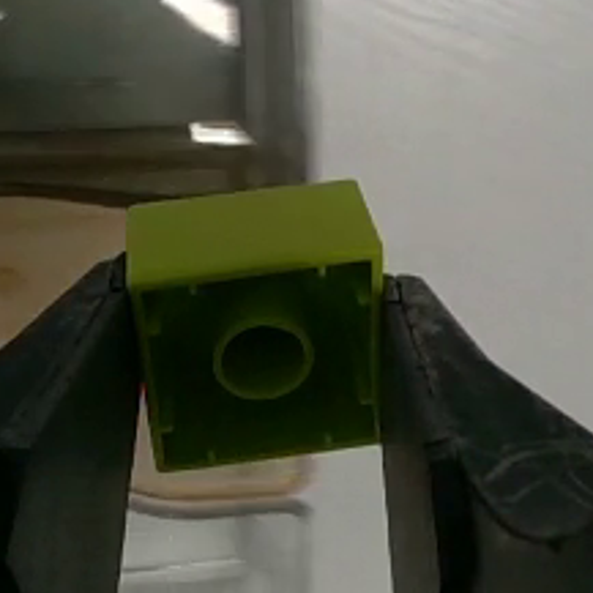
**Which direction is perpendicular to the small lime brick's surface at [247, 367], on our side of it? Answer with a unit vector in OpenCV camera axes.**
(0.10, 0.50, -0.86)

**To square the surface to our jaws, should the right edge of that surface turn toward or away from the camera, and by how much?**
turn it toward the camera by 7 degrees

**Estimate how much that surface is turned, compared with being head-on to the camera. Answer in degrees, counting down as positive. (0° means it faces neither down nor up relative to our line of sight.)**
34

